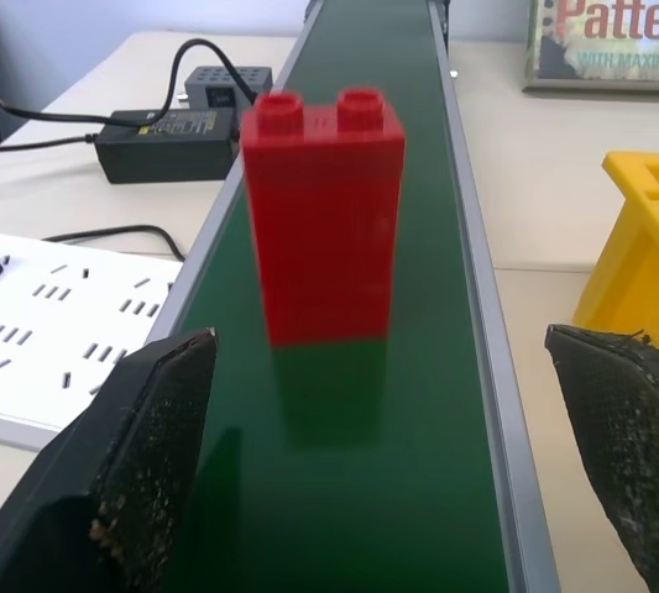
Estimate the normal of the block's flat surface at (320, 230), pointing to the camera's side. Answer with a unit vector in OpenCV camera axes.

(0.08, 0.65, -0.75)

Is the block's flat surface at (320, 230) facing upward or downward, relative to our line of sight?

down

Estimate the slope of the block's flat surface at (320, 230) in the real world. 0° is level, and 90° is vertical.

88°

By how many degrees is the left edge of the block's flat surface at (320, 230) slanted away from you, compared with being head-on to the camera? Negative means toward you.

-5

